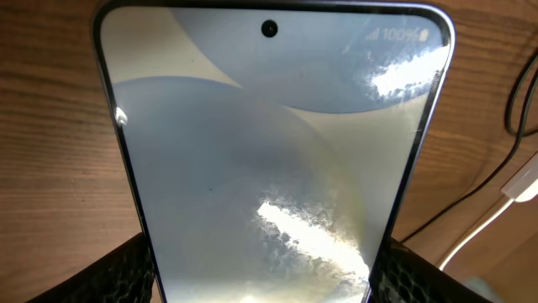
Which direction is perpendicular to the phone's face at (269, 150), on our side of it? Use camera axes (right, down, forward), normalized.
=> (-0.03, 0.47, -0.88)
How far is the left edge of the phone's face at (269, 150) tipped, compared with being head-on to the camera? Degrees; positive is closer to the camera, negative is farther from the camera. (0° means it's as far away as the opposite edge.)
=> -2
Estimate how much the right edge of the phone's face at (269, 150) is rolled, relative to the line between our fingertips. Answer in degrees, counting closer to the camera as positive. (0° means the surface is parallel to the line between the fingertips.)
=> 1
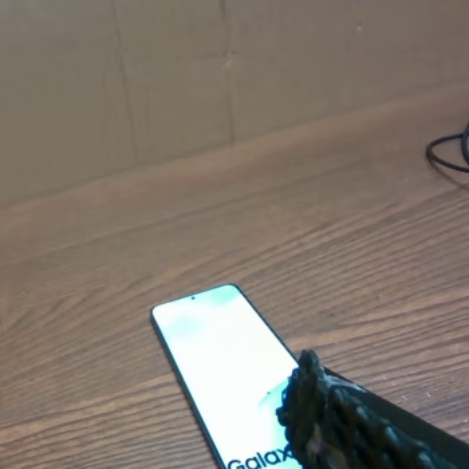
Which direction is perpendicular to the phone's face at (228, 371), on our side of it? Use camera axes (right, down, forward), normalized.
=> (-0.07, -0.84, -0.54)
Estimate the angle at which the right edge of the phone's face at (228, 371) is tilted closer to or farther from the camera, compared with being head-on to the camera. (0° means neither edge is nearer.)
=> 3 degrees closer
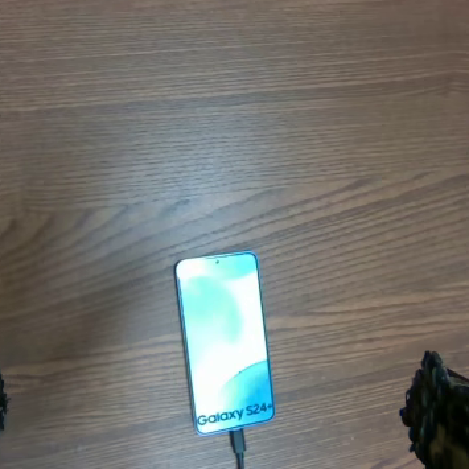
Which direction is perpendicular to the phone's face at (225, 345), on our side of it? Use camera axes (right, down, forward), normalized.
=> (0.24, -0.01, -0.97)
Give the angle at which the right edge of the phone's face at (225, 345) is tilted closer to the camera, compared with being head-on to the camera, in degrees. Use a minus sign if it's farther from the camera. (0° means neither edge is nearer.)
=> -13
